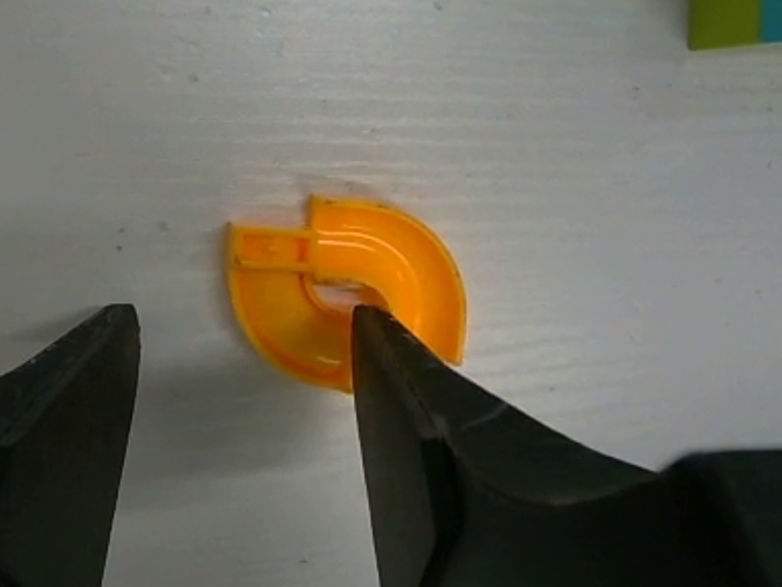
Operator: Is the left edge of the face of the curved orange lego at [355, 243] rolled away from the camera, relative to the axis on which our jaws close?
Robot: No.
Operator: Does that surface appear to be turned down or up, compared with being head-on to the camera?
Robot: Down.
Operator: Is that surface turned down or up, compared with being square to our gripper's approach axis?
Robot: Up.
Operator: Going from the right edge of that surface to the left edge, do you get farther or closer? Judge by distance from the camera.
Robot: Closer.
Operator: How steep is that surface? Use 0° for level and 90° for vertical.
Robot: 2°.
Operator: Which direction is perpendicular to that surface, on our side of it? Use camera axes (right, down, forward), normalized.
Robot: x=0.29, y=0.20, z=-0.93
